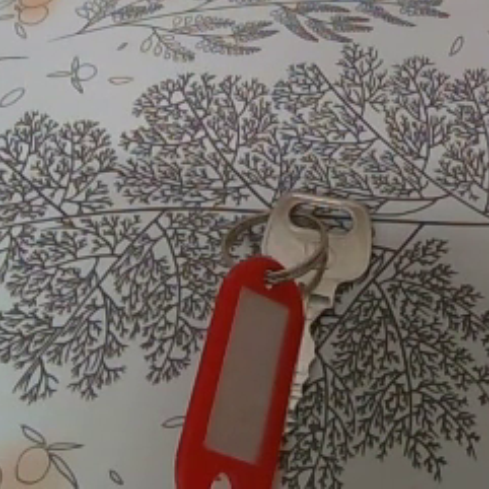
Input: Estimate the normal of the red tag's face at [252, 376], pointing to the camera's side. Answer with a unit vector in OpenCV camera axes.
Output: x=0.48, y=-0.21, z=-0.85
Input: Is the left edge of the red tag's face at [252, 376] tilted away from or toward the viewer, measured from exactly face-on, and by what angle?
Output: Toward by 29°
